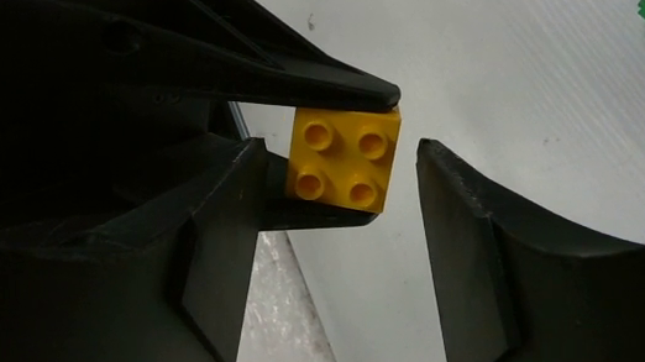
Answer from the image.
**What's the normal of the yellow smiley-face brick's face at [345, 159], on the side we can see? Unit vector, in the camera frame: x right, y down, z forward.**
[-0.10, 0.40, -0.91]

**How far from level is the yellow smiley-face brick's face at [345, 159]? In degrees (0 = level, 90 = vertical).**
43 deg

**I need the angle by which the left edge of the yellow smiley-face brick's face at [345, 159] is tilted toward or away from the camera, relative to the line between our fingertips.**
3 deg away

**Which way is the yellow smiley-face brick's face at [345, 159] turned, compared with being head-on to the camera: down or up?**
Down

